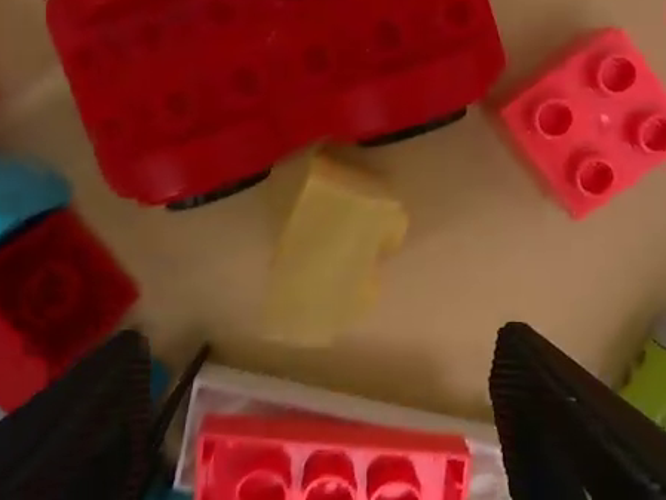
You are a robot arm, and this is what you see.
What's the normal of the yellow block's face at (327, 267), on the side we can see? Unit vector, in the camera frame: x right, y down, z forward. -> (0.00, 0.40, -0.91)
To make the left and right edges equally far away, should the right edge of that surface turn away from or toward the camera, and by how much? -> Turn it away from the camera by 1°.
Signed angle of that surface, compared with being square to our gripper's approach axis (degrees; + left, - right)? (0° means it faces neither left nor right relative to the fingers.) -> 1
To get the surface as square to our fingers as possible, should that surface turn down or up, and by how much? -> Turn it down by 12°.
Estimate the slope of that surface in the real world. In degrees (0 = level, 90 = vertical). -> 7°.
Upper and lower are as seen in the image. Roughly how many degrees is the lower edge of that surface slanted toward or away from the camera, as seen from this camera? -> Away by 26°.
